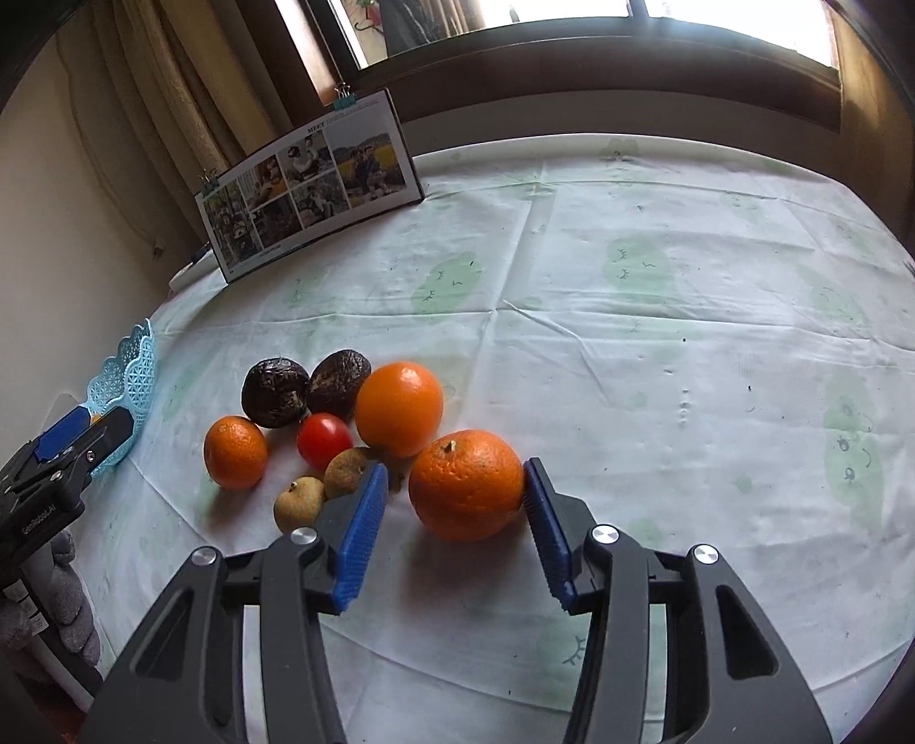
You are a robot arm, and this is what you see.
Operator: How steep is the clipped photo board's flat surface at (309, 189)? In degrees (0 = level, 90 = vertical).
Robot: 71°
